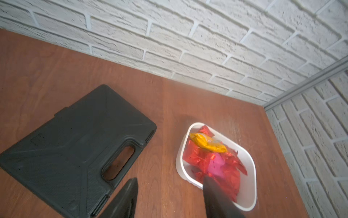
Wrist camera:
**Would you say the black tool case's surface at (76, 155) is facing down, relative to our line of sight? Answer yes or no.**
No.

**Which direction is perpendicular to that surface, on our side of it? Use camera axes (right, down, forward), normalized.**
[0.37, -0.49, -0.79]

